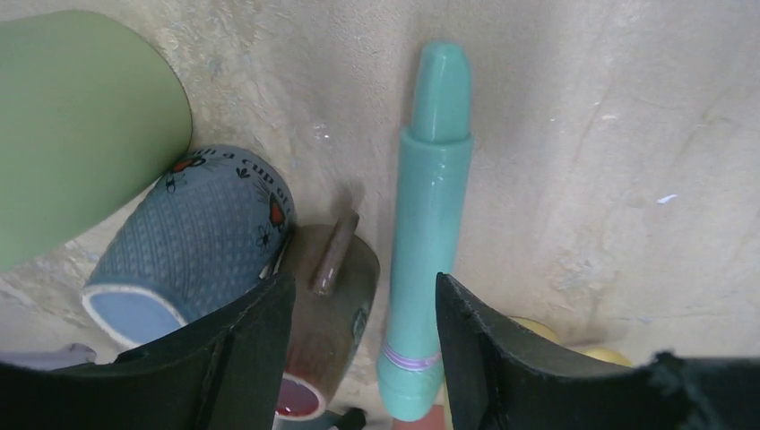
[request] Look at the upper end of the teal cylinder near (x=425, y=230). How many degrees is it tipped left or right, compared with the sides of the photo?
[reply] 7° right.
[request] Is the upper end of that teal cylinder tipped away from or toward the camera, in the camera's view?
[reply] Toward the camera.
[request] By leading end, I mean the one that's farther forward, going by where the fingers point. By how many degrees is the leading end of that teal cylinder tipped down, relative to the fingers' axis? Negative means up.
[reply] -73
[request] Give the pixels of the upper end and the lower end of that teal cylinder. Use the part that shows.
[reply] (x=447, y=42) and (x=402, y=420)
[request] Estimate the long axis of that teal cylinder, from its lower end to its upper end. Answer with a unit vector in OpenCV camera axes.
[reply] [0.04, -0.86, -0.51]
